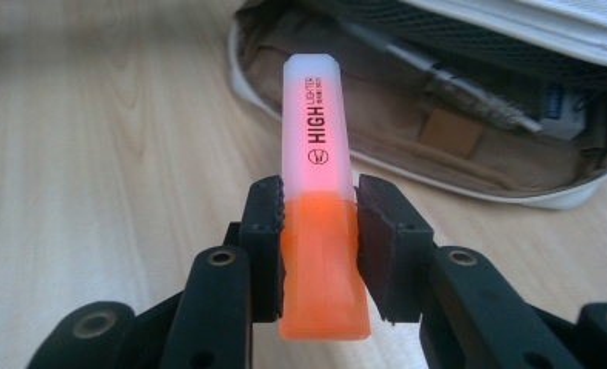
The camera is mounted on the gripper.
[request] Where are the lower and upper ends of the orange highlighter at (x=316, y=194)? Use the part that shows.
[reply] (x=326, y=340) and (x=306, y=53)
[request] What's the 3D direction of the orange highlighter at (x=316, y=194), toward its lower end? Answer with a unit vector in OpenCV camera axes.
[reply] [0.04, 0.86, -0.51]
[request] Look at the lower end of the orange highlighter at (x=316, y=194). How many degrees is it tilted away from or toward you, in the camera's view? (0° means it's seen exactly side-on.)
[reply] toward by 34 deg
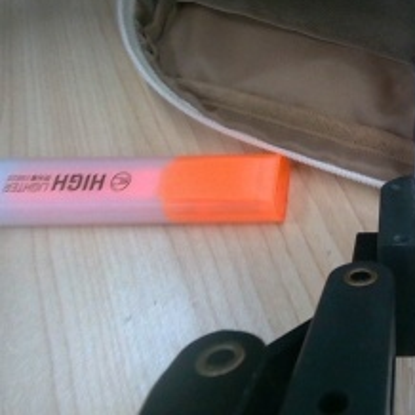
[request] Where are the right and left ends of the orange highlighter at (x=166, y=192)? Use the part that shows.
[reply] (x=289, y=190) and (x=0, y=195)
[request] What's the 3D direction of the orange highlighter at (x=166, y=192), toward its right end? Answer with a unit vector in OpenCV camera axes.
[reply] [0.87, -0.01, -0.49]
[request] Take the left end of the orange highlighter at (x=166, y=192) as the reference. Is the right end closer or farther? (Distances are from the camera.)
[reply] closer
